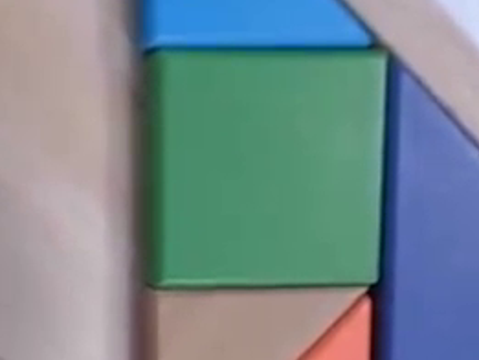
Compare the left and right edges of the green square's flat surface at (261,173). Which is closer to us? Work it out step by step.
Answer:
Normal (right, down, forward): x=0.27, y=-0.07, z=-0.96
Result: The left edge
